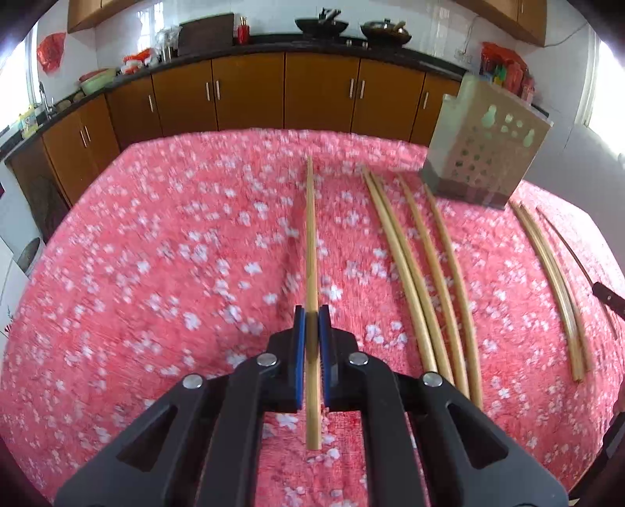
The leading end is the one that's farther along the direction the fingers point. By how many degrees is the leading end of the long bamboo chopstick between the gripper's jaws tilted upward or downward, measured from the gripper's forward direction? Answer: 31 degrees upward
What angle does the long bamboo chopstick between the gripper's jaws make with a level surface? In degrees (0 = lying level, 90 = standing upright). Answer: 4 degrees
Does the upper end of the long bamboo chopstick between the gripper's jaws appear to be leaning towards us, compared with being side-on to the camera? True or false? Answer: false
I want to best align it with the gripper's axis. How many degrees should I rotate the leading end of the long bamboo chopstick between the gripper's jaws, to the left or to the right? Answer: turn it 1 degree to the right
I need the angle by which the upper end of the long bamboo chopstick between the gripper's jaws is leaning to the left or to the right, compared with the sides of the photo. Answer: 1 degree to the left
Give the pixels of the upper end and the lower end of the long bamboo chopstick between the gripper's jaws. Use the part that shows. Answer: (309, 156) and (314, 449)
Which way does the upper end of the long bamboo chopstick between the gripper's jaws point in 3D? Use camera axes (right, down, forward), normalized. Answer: x=-0.01, y=-0.72, z=0.69
